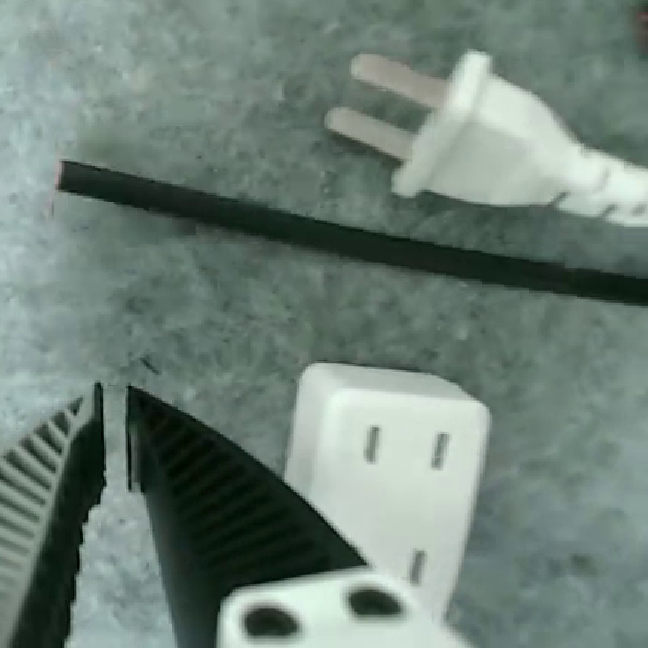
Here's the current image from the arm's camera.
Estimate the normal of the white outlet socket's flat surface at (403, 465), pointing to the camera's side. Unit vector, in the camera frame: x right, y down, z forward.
x=0.27, y=0.19, z=-0.94
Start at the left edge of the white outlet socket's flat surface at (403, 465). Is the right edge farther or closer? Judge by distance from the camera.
farther
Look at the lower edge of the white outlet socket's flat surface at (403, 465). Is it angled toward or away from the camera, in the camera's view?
away
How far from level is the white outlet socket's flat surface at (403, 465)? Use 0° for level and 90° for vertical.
4°
